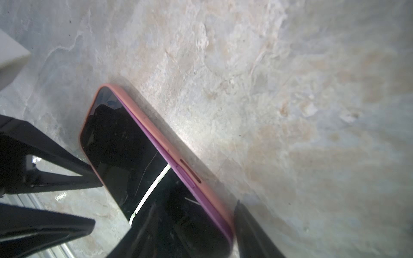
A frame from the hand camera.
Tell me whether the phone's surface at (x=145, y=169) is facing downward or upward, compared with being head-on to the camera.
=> down
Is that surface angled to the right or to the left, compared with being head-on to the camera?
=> left
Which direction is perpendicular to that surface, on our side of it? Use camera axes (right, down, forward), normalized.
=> [-0.33, 0.10, -0.94]
